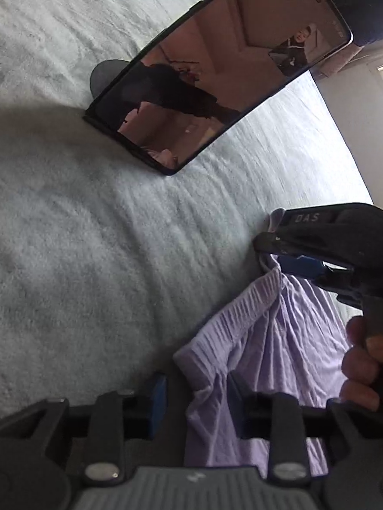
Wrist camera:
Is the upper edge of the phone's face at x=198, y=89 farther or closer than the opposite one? closer
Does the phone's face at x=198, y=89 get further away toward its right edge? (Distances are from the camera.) yep
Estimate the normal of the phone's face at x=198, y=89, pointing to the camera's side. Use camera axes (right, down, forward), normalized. [0.18, 0.68, -0.71]
